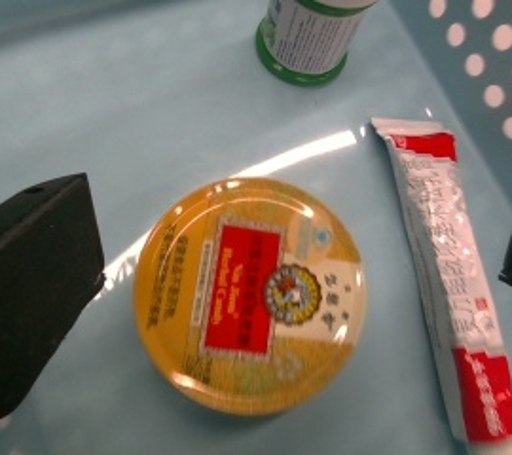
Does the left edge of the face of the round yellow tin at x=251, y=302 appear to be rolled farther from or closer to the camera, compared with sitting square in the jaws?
Closer.
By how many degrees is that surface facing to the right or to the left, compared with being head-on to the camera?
6° right.
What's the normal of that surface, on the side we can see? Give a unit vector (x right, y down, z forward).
[0.11, -0.21, -0.97]
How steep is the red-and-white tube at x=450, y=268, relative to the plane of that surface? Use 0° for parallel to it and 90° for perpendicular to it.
6°.
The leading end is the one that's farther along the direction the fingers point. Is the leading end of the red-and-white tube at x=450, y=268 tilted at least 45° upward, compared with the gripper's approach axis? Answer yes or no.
Yes.
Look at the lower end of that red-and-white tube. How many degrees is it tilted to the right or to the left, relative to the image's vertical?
14° right.
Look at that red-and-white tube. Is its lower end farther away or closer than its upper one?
Closer.
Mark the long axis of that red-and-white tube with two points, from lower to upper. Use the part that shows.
x=495, y=454 and x=410, y=106
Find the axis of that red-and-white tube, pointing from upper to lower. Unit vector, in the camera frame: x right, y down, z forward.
[0.10, 0.95, -0.31]
